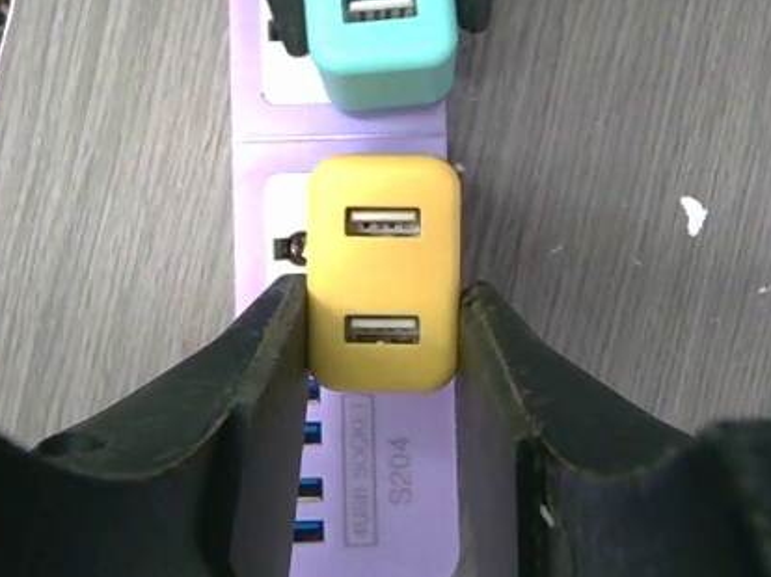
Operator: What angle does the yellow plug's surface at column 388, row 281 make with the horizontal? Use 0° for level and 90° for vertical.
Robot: 1°
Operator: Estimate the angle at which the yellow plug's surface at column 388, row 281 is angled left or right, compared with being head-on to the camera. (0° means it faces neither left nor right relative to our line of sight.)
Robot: left by 2°
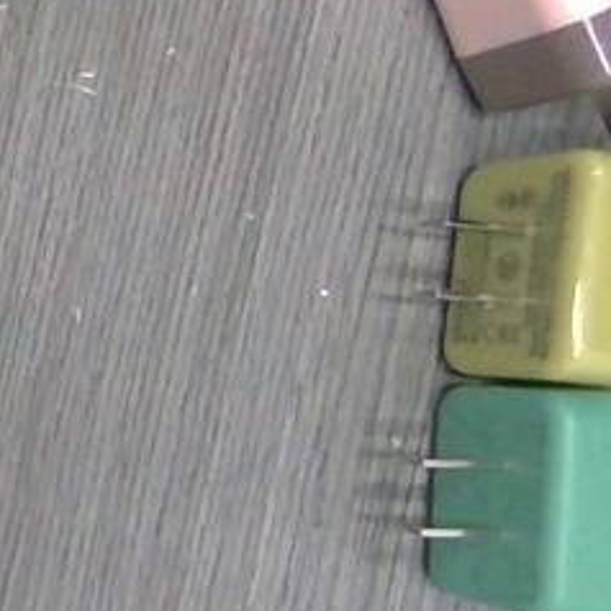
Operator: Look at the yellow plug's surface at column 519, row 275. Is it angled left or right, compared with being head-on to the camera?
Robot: left
